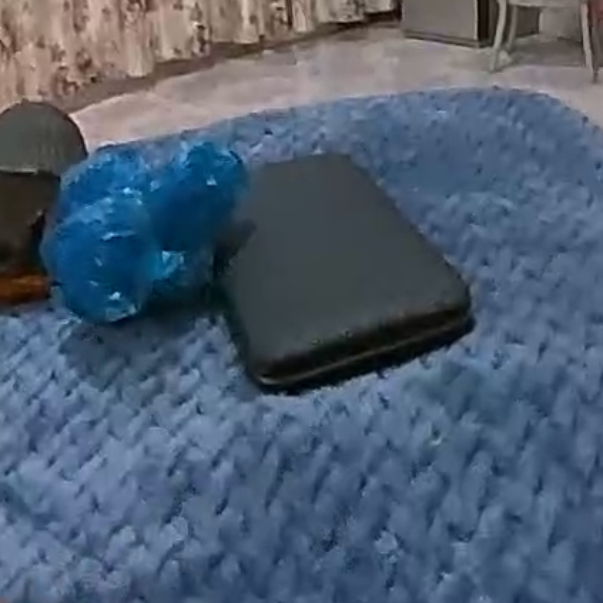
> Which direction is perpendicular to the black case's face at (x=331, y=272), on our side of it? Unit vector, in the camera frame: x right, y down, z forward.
[-0.18, -0.82, -0.54]
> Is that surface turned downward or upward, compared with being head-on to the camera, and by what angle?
58 degrees up
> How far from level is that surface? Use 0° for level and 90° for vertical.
3 degrees
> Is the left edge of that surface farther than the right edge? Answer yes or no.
yes
